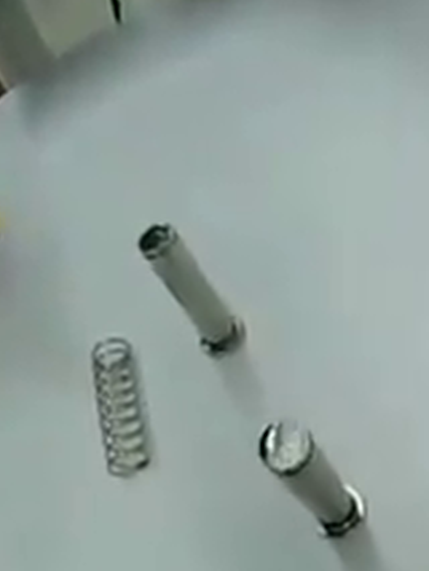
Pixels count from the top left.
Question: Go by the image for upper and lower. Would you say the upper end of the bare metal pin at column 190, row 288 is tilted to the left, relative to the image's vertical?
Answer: yep

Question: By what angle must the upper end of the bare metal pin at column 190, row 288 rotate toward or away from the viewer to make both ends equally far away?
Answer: turn it 46 deg away from the viewer

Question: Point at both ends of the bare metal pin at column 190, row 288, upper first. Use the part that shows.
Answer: column 149, row 228 and column 233, row 349

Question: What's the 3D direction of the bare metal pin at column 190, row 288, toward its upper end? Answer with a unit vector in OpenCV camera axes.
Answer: [-0.37, -0.59, -0.72]

